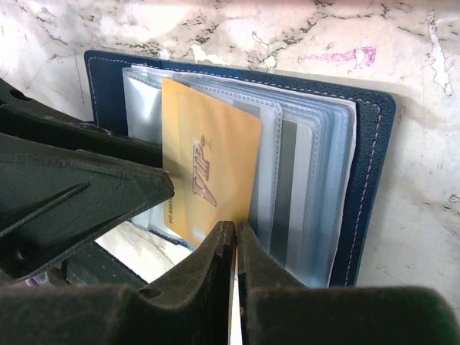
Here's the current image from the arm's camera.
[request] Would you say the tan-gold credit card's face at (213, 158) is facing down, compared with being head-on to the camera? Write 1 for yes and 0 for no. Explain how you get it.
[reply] Normal (right, down, forward): (-0.57, 0.33, -0.76)
Result: 1
